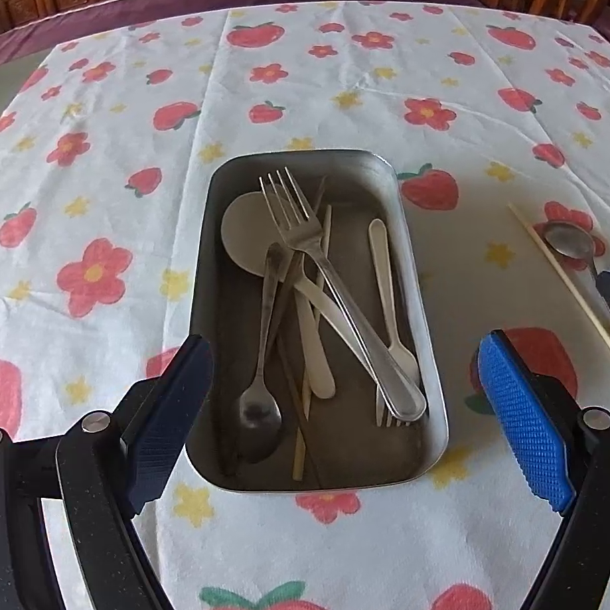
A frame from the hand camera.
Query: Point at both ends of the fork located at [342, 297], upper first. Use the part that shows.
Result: [269, 172] and [417, 420]
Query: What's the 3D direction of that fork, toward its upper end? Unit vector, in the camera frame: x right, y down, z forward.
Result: (-0.43, -0.81, 0.40)
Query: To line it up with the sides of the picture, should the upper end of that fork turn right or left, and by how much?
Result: Turn it 31 degrees right.
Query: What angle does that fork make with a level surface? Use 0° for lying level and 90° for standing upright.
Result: 2 degrees.
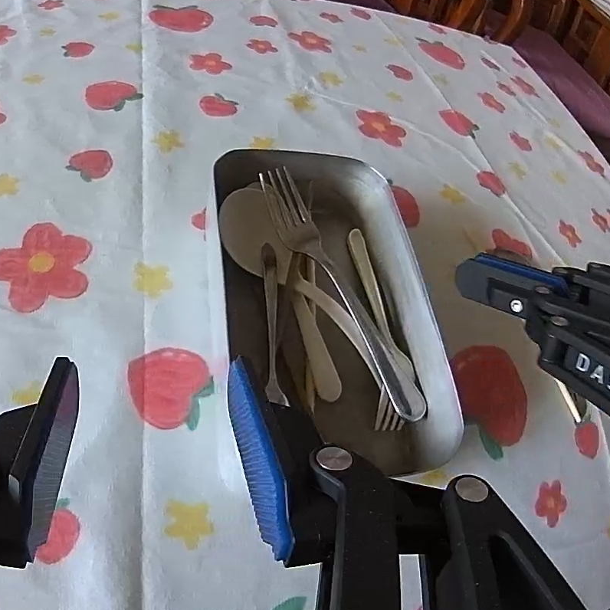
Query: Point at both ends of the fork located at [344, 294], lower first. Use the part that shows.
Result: [419, 420] and [261, 173]
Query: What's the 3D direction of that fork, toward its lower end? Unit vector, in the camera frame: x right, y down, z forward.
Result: (0.51, 0.81, -0.28)
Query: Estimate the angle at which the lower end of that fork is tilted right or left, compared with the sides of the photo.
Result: 33 degrees right.
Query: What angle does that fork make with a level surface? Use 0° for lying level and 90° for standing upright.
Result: 2 degrees.
